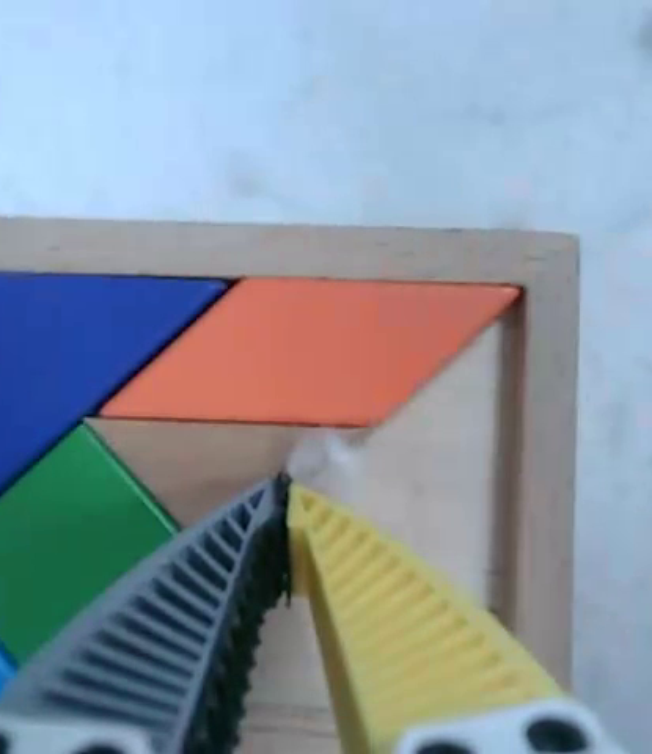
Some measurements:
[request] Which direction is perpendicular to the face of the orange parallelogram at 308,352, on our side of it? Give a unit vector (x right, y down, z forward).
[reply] x=-0.01, y=-0.10, z=-0.99
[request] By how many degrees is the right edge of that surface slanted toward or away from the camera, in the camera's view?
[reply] Toward by 2°
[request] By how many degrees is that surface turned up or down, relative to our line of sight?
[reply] Up by 8°
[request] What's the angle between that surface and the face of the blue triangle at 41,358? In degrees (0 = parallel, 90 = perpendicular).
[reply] 1°
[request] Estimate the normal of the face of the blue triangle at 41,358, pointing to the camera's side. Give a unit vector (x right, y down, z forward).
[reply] x=-0.02, y=-0.08, z=-1.00
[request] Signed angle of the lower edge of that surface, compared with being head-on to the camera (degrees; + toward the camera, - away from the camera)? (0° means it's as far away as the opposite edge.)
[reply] 6
